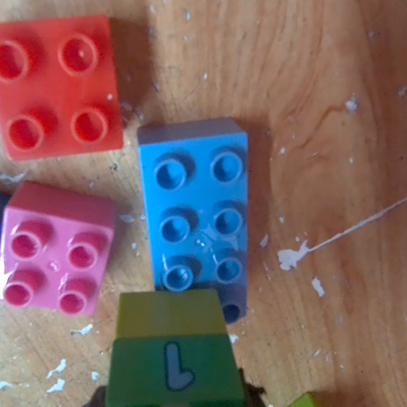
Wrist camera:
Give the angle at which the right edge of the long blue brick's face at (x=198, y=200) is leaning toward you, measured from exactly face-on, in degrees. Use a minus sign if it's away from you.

-12

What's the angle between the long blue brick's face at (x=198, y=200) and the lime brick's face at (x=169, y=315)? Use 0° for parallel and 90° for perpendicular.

86°

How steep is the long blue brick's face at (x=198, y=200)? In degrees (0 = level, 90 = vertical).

3°

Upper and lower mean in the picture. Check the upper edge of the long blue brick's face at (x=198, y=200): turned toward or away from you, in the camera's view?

Toward me

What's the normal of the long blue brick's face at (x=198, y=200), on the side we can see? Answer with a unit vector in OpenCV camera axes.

x=0.21, y=0.35, z=-0.92

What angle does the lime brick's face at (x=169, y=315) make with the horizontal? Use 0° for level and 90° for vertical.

90°

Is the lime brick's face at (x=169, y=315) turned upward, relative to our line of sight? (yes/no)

Yes

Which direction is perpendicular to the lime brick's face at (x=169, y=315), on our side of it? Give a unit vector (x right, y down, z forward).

x=0.01, y=-0.91, z=-0.41

